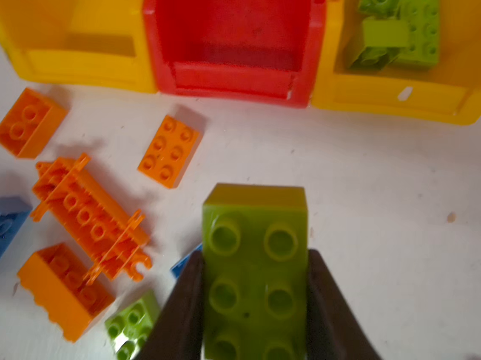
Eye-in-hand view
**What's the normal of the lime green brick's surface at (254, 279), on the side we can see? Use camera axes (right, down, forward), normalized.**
(-0.10, 0.22, -0.97)

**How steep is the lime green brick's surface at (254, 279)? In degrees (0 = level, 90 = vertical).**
11 deg

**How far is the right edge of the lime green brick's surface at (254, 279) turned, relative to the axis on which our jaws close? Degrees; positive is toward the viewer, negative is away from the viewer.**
5

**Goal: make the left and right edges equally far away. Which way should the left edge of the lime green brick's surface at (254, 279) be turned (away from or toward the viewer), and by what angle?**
turn it toward the viewer by 4 deg

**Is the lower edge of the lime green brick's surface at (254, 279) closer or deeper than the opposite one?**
deeper

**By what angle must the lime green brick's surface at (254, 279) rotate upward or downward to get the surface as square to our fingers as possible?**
turn it down by 28 deg

